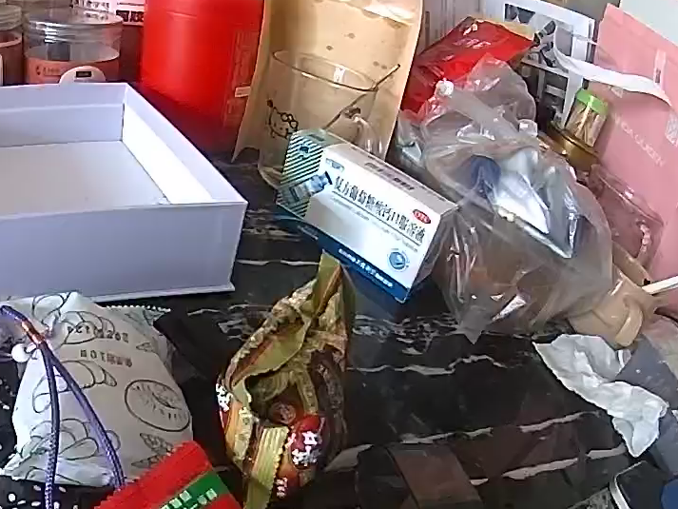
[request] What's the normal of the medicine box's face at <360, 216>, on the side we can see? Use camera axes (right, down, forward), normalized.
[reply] (-0.48, 0.25, -0.84)
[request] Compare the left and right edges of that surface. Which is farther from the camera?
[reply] Left
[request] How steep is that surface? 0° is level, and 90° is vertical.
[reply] 89°
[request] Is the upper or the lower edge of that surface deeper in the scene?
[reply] Lower
